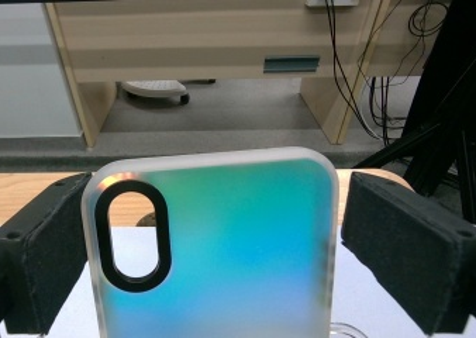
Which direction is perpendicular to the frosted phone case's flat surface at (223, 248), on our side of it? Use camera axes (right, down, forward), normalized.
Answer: x=0.19, y=0.22, z=-0.96
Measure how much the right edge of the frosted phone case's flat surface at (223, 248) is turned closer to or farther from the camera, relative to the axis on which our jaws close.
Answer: farther from the camera by 2 degrees
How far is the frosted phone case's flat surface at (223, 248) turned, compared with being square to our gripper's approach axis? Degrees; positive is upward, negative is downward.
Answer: 5
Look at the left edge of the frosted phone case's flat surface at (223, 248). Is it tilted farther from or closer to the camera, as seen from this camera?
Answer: closer to the camera
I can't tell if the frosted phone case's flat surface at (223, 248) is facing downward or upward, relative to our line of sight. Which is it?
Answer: downward
